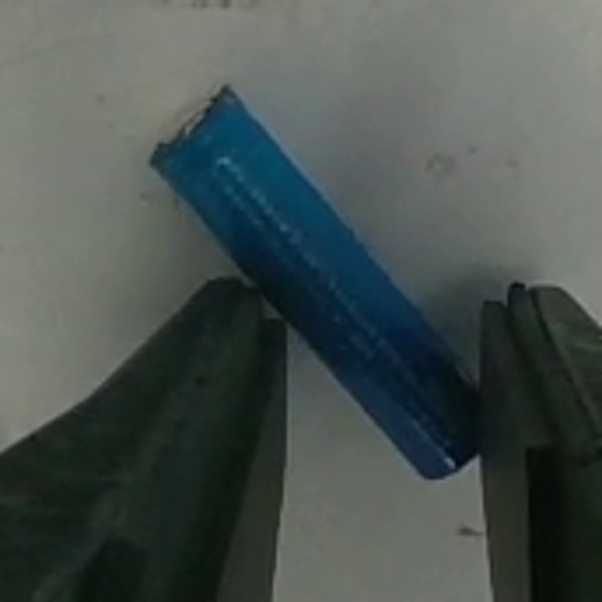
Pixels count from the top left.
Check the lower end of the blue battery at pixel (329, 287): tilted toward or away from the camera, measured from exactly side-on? Away.
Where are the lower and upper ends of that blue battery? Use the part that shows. (475, 456) and (184, 120)
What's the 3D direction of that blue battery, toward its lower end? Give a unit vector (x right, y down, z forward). x=0.64, y=0.73, z=0.23
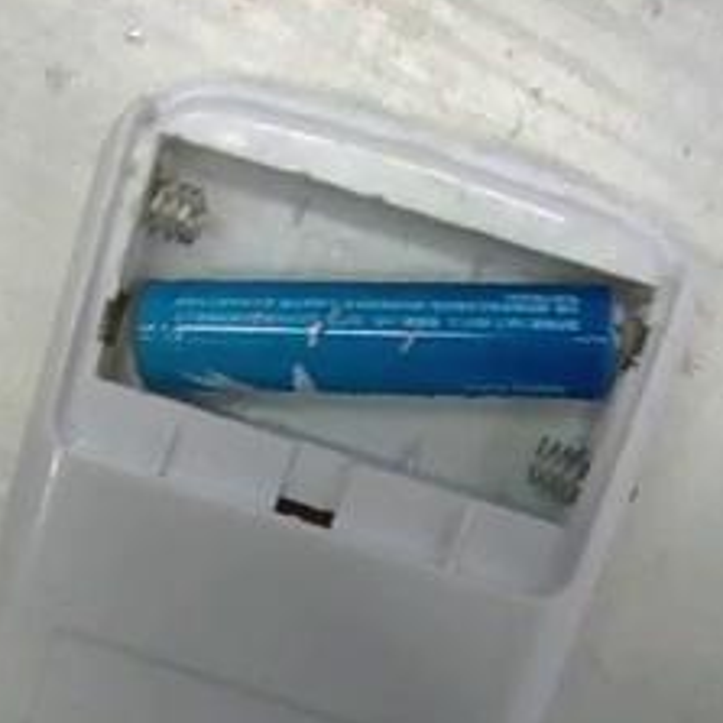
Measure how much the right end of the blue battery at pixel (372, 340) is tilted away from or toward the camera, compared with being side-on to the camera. 0 deg.
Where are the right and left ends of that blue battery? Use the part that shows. (621, 353) and (130, 328)
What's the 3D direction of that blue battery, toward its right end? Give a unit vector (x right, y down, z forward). x=1.00, y=0.06, z=0.00
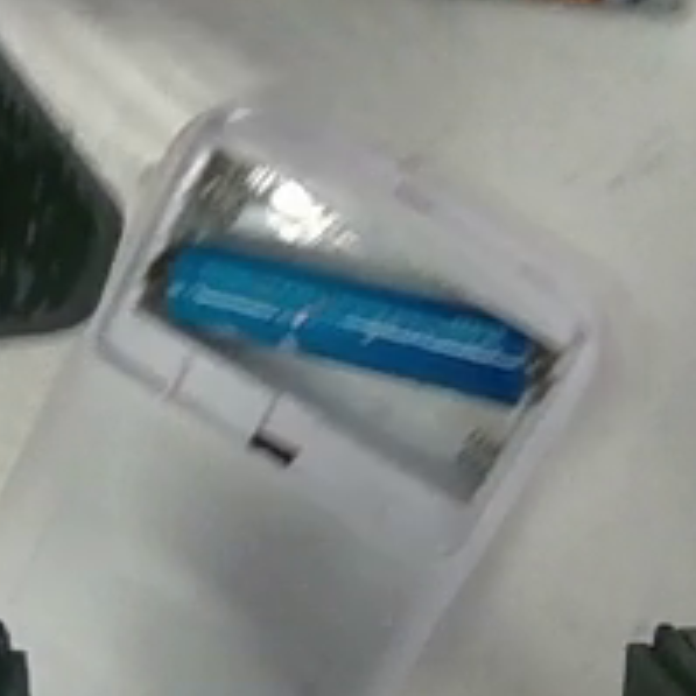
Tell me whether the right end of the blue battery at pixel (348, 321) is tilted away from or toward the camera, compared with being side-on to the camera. Toward.
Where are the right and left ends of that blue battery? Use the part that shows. (540, 369) and (156, 272)
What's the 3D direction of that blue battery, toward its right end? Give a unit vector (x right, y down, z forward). x=0.94, y=0.24, z=-0.22
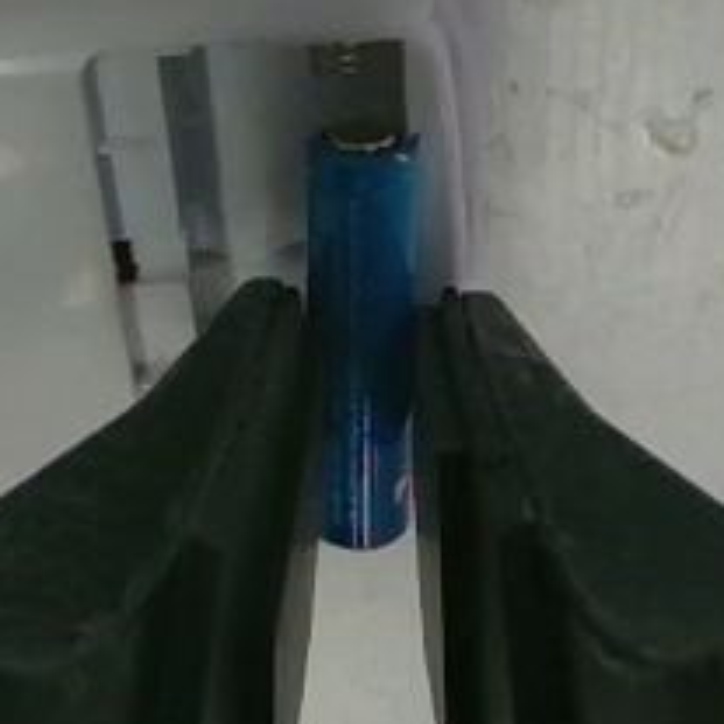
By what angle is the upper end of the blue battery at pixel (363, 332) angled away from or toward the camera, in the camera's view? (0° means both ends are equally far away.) Toward by 31 deg.
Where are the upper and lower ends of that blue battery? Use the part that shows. (355, 123) and (372, 547)
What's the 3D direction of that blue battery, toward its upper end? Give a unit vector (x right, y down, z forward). x=-0.04, y=-0.85, z=-0.52
